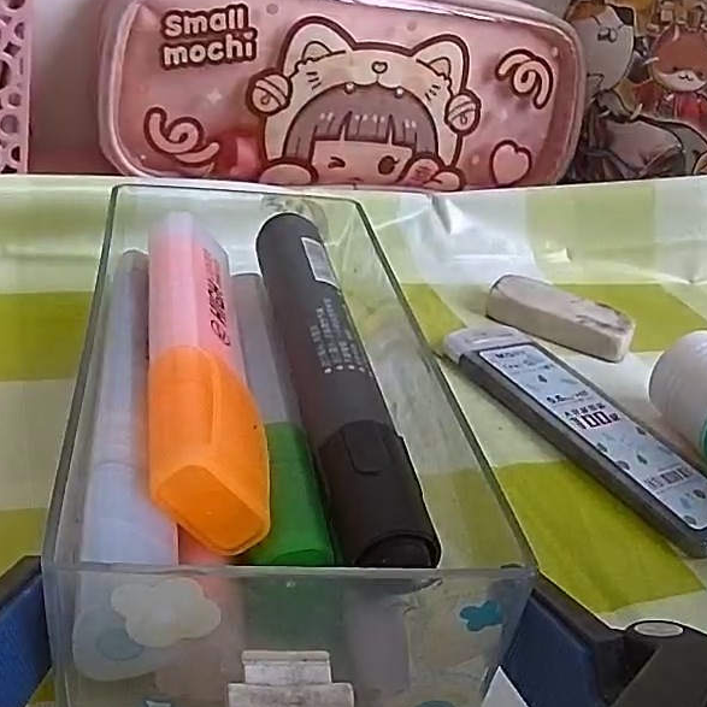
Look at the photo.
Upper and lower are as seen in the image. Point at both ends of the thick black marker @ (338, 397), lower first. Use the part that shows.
(401, 578) and (274, 215)
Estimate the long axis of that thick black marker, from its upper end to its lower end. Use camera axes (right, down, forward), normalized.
(0.22, 0.54, -0.81)
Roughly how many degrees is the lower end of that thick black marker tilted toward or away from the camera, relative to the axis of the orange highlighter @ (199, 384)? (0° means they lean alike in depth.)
away by 1°
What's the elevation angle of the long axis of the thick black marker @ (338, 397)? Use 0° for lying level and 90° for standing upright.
3°
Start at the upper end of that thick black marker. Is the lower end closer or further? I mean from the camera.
closer
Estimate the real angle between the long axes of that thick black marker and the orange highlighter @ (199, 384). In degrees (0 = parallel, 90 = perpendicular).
1°
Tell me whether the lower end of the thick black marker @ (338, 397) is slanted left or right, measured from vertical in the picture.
right
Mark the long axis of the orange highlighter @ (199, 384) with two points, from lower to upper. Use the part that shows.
(221, 556) and (179, 212)
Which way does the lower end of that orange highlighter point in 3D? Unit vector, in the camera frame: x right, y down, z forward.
(0.21, 0.54, -0.82)
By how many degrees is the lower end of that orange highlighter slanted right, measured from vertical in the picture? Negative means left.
7
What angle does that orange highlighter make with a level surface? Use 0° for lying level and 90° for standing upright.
2°
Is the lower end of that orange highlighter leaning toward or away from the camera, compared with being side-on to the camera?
toward
